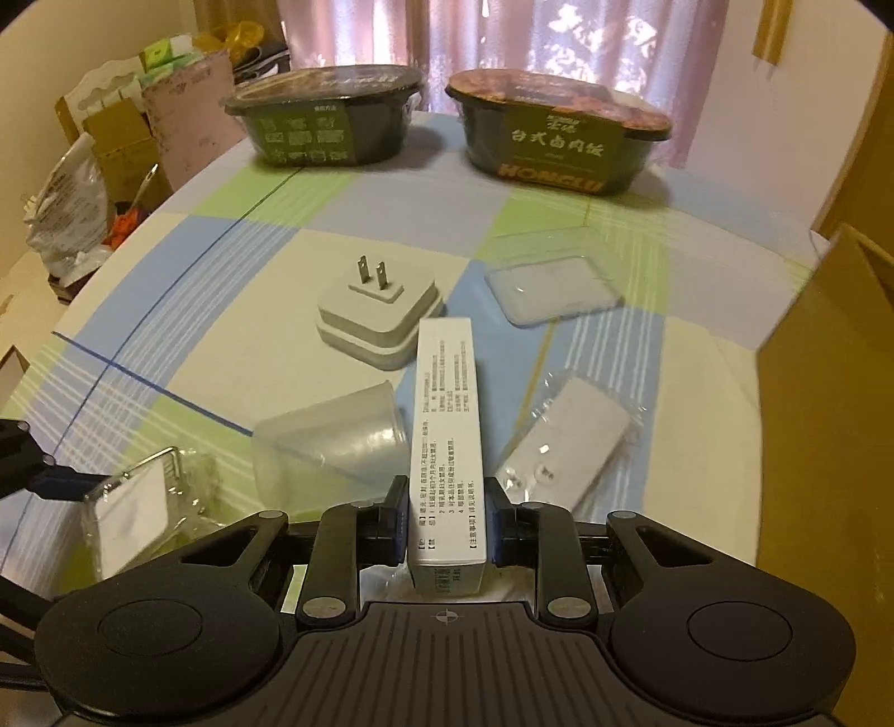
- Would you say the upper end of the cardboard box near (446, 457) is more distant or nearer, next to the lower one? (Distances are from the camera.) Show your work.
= Ends: upper (442, 318); lower (451, 595)
Axis, lower to upper (right, down, forward): [-0.03, -0.72, 0.69]
Result: more distant
